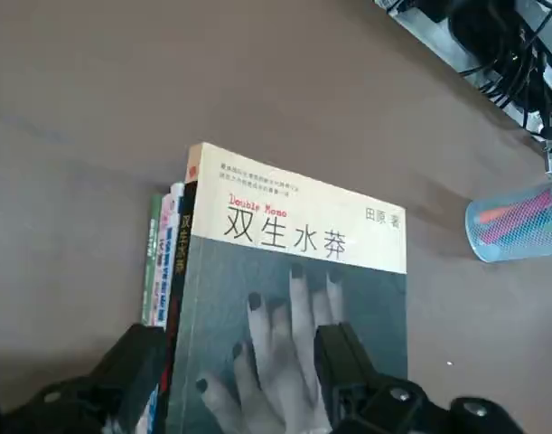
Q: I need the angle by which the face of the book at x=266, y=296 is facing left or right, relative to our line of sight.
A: right by 33 deg
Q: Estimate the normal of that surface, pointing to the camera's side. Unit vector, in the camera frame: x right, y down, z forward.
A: x=0.56, y=-0.13, z=-0.82
